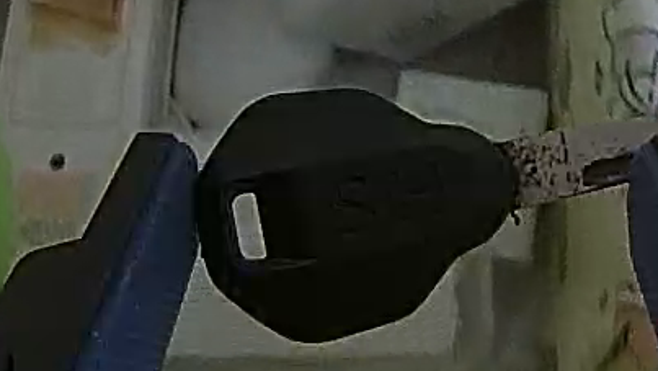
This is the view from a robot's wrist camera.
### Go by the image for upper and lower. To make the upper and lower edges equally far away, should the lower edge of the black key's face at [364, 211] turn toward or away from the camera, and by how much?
turn it 5 degrees toward the camera

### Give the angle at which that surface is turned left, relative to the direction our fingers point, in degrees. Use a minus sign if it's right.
-6

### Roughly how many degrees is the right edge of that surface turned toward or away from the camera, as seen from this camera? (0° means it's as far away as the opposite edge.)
3 degrees away

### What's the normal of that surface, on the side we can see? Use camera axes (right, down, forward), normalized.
x=0.02, y=0.06, z=-1.00

